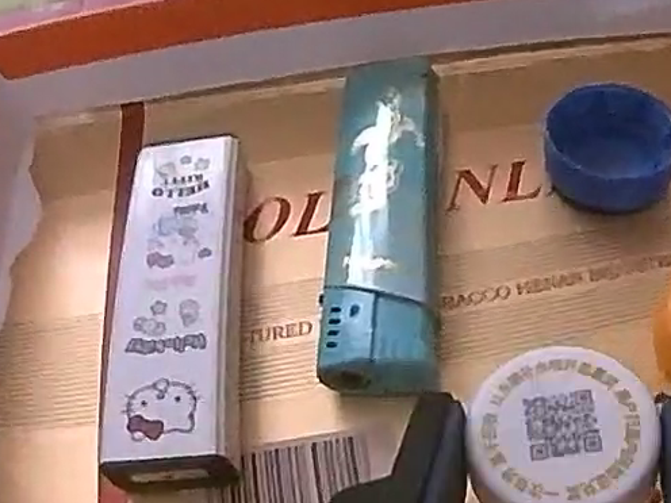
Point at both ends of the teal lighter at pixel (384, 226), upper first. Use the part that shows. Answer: (395, 57) and (378, 396)
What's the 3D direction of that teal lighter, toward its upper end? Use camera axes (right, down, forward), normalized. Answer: (0.07, -0.80, 0.60)
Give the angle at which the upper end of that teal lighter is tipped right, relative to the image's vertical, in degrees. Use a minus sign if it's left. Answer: 3
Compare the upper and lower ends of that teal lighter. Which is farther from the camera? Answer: Upper.
